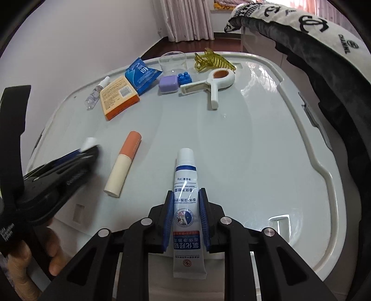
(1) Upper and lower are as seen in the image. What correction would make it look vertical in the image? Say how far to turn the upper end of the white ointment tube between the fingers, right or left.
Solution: Turn it right by 3 deg.
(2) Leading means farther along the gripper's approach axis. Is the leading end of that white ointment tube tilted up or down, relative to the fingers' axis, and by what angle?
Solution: Up by 42 deg.
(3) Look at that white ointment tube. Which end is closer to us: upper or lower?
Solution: The lower end.
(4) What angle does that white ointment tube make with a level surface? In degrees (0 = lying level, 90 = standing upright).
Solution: 4 deg.
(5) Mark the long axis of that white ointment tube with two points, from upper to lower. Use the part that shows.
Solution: (x=183, y=148) and (x=189, y=280)
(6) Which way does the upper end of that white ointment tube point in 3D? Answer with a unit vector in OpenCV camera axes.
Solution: [-0.04, -0.79, 0.61]
